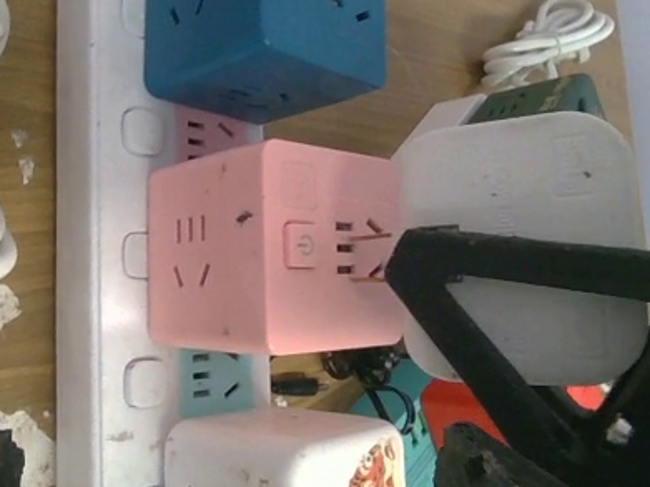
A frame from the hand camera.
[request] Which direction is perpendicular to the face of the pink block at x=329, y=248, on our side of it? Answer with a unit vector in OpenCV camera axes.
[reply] [0.72, -0.09, -0.69]
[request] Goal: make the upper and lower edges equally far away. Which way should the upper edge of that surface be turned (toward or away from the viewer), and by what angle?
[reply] Turn it toward the viewer by 7°
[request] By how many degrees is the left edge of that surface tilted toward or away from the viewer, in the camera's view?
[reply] Toward the viewer by 47°
